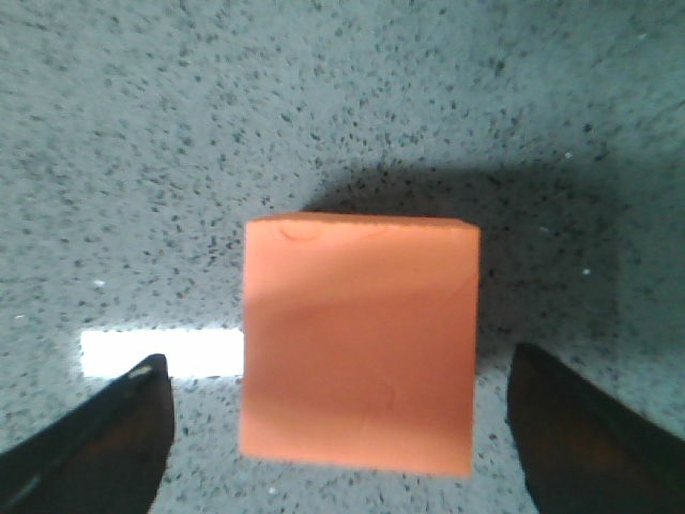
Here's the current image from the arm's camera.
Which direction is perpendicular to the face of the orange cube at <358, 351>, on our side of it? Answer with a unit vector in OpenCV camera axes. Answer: x=-0.10, y=0.03, z=-0.99
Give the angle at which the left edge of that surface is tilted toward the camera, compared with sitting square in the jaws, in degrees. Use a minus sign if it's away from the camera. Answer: -5
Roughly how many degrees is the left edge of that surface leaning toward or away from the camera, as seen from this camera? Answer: 4 degrees away
